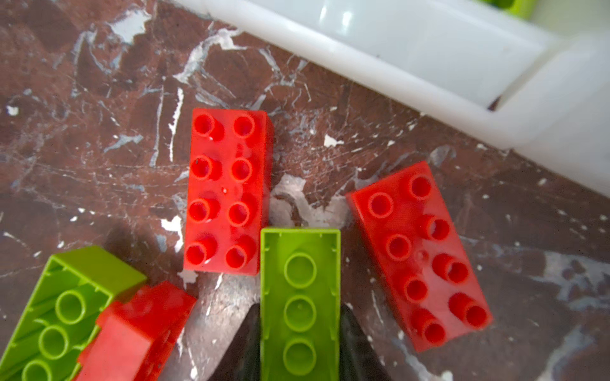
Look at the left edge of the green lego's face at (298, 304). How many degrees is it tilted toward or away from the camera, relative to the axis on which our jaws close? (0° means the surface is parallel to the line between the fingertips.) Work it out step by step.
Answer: Normal (right, down, forward): x=-0.01, y=-0.07, z=-1.00
Line between the fingertips: x=1.00, y=0.00, z=0.05
Result: away by 3 degrees
